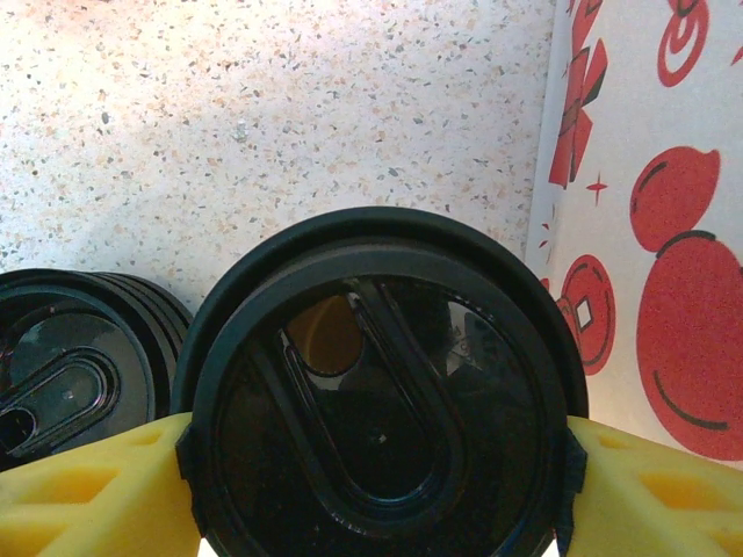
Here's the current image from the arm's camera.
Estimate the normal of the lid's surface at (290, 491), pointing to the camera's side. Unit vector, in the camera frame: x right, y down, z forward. [0.00, 0.00, -1.00]
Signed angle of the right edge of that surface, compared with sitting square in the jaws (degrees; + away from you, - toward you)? 1
